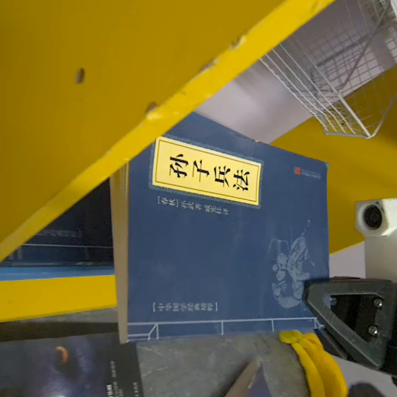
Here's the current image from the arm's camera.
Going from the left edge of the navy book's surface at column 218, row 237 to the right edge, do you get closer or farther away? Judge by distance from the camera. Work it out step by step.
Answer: Normal (right, down, forward): x=0.61, y=-0.16, z=-0.78
Result: Farther away.
